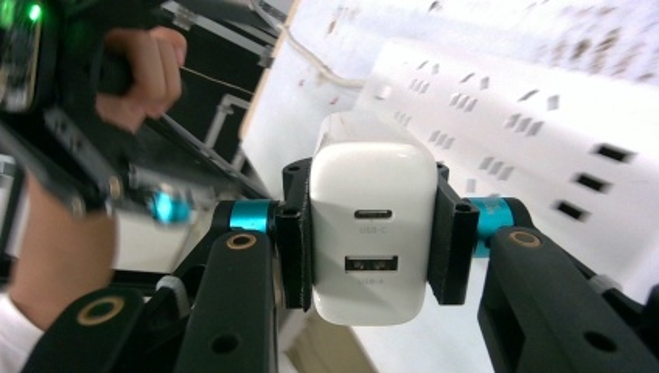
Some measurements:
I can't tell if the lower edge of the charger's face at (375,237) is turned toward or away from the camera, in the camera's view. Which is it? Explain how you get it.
Normal (right, down, forward): (-0.04, 0.30, -0.95)
Result: away from the camera
